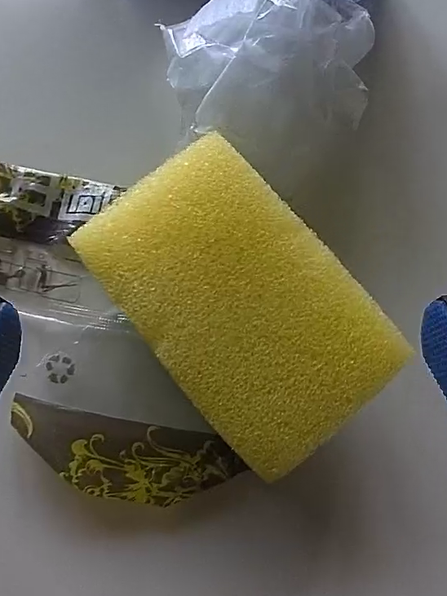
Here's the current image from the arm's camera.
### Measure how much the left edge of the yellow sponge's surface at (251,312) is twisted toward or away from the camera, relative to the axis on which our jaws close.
3 deg away.

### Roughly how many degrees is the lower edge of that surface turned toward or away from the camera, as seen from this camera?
3 deg toward.

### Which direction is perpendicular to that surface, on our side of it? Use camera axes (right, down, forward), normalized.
[-0.05, -0.09, -1.00]

